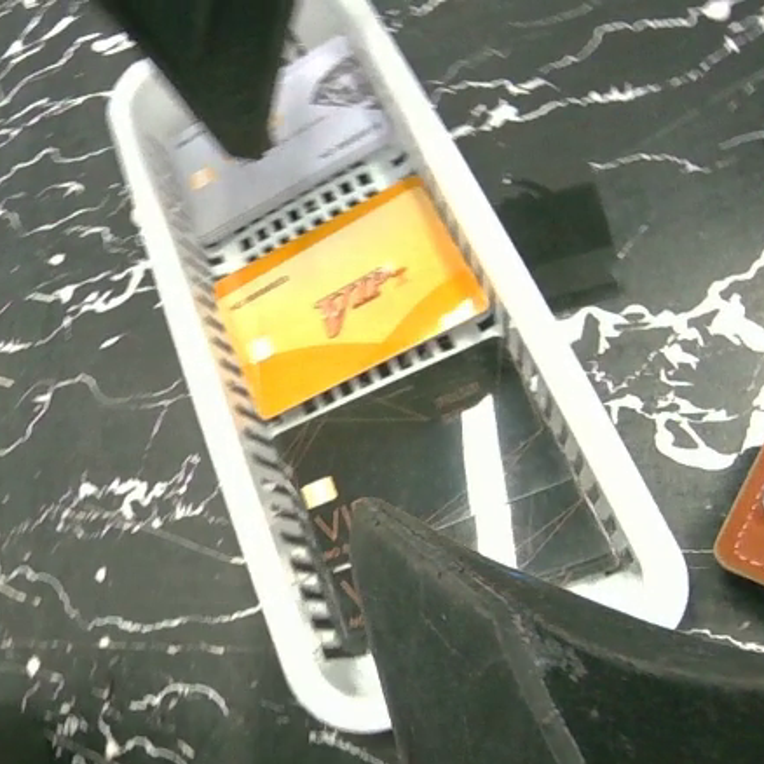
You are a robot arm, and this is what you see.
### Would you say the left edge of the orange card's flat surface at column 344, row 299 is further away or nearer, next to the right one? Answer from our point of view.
further away

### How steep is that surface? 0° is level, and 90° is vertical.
2 degrees

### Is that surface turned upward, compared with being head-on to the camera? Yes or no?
yes

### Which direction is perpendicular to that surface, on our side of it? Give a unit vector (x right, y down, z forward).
(-0.25, -0.29, -0.92)

